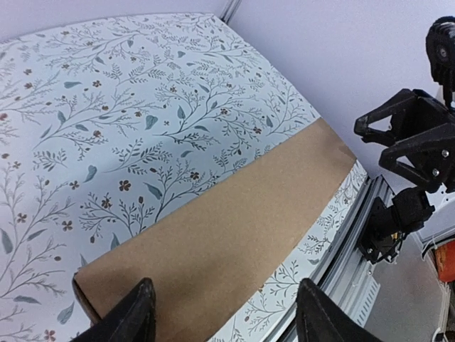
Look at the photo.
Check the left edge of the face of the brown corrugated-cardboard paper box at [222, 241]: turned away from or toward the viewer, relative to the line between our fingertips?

Toward the viewer

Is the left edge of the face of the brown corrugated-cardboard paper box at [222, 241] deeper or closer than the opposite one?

Closer

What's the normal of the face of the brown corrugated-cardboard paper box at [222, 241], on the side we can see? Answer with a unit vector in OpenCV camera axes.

x=0.39, y=-0.55, z=-0.74

